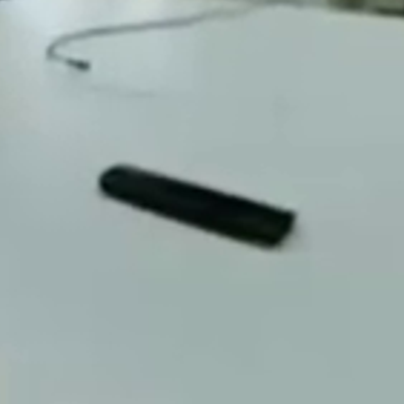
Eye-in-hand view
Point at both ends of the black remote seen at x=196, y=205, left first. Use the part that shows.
x=102, y=174 and x=290, y=234

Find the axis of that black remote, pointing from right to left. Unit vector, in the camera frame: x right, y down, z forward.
x=-0.84, y=-0.26, z=0.47

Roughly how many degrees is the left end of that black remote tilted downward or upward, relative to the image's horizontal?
18° up

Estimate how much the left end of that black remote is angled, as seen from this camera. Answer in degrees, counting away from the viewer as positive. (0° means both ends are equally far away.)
29

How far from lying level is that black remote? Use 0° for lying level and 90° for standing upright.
0°

